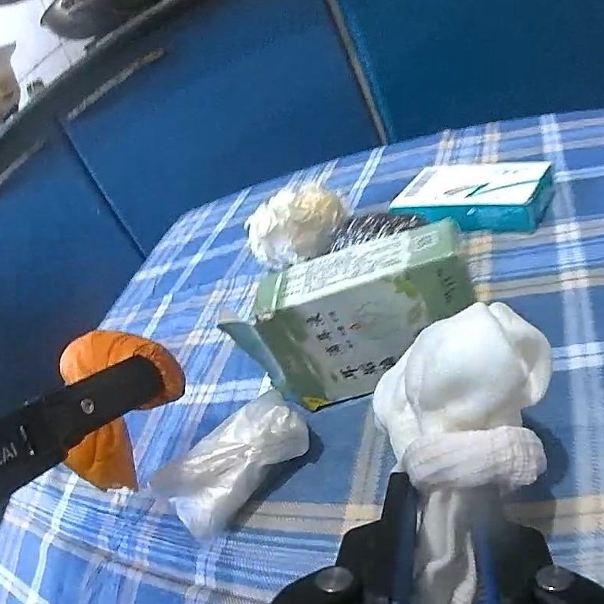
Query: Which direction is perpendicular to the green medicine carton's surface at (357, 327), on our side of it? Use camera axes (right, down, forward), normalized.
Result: x=-0.15, y=0.59, z=-0.79
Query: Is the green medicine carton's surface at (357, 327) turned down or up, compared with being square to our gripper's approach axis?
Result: down
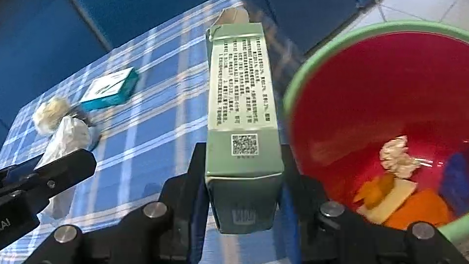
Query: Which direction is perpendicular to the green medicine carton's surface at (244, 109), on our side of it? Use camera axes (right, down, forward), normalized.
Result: x=-0.01, y=-0.59, z=-0.81
